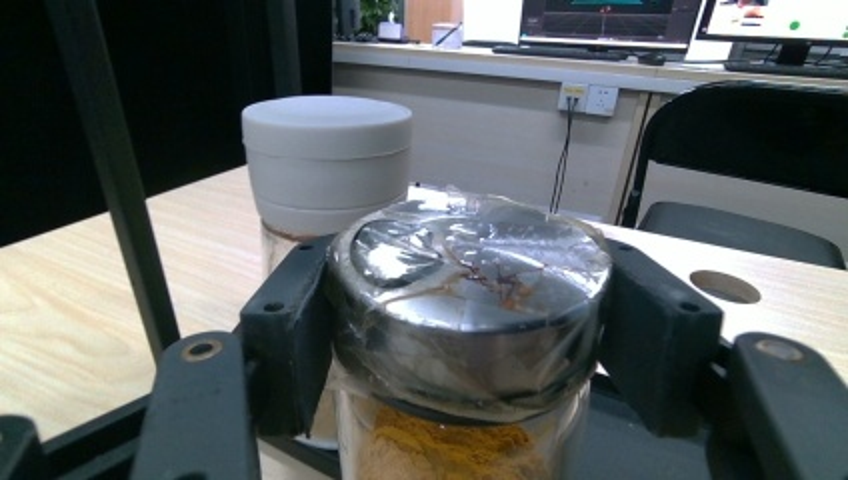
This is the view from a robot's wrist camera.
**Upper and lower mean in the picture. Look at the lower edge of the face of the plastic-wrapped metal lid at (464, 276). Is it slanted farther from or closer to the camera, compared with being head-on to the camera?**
closer to the camera

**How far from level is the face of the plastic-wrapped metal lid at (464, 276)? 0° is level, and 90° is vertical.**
4°

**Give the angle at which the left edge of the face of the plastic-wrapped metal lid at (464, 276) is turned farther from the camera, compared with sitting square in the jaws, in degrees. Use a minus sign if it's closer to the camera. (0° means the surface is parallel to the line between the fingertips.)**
1

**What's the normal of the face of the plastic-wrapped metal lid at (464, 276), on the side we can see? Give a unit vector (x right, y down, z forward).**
(-0.01, -0.87, -0.49)

